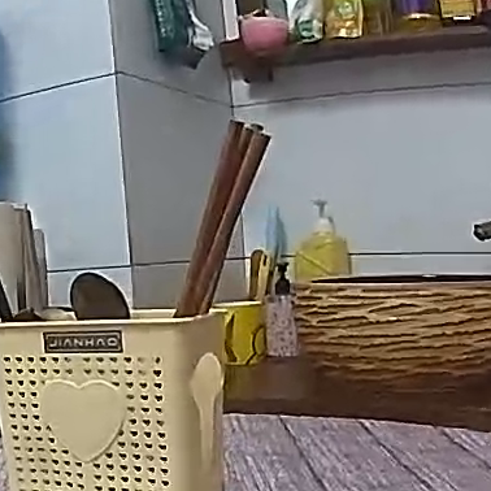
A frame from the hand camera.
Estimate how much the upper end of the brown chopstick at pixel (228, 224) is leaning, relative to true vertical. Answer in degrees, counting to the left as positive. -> -23
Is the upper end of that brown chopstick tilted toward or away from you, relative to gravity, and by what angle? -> Toward me by 12 degrees
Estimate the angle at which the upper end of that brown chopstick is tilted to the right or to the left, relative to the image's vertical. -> To the right by 19 degrees
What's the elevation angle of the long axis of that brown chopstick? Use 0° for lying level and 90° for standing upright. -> 64 degrees
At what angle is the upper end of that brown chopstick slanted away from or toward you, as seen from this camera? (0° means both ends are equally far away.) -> Toward me by 10 degrees
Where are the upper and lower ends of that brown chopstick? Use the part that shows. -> (262, 127) and (194, 320)
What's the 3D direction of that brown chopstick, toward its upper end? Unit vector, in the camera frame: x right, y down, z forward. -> x=0.34, y=-0.92, z=-0.18
